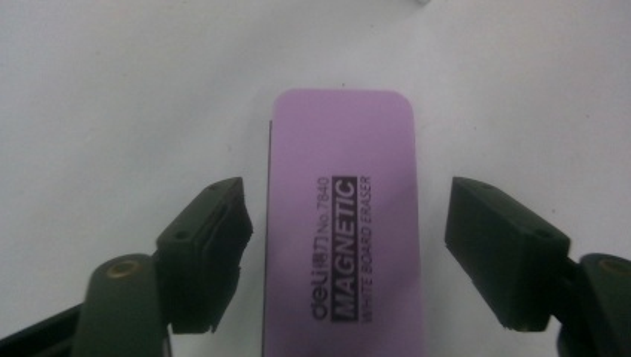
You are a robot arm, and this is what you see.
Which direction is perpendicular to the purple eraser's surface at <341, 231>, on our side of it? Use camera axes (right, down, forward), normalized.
[0.03, -0.21, -0.98]
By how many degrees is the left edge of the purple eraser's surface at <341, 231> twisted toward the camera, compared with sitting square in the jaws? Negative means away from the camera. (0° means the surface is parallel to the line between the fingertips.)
2
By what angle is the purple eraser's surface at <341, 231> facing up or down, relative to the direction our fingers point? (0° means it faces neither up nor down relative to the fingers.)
29° up.
